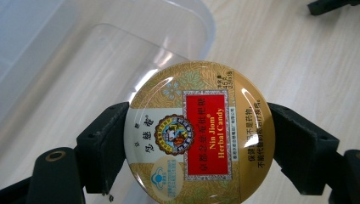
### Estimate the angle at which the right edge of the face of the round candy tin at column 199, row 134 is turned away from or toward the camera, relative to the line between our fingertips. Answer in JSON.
{"direction": "toward", "degrees": 1}

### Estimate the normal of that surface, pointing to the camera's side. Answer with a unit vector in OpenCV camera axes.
x=-0.01, y=-0.09, z=-1.00

